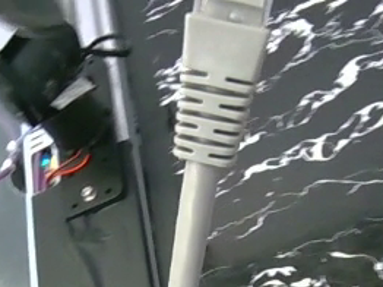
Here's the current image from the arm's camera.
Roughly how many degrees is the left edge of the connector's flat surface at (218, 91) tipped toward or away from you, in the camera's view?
2° away
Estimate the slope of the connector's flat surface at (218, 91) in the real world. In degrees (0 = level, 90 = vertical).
51°
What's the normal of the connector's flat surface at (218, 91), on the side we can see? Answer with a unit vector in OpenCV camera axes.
[-0.08, 0.18, -0.98]
